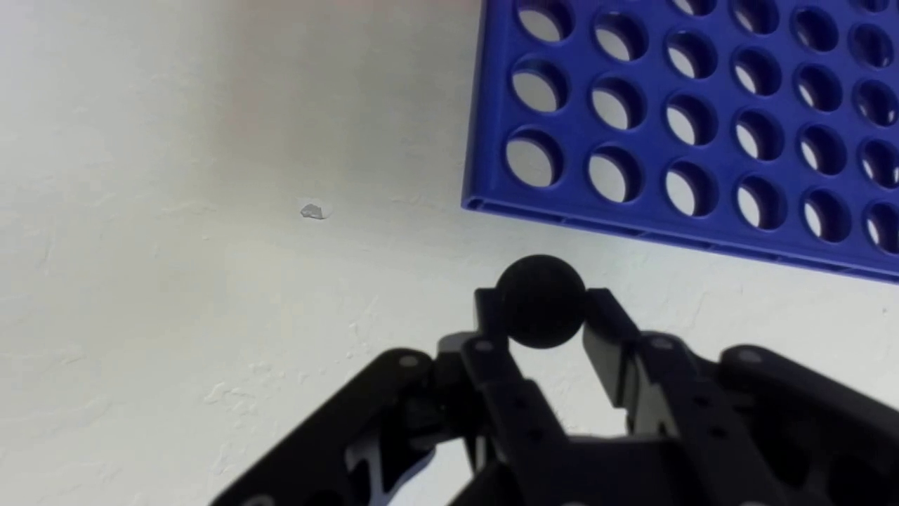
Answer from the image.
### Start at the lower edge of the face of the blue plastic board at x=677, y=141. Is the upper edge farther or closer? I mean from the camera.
Farther

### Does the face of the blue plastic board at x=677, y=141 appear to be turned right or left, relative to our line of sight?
Right

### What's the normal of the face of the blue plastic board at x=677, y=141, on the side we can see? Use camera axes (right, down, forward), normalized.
x=0.22, y=-0.21, z=-0.95

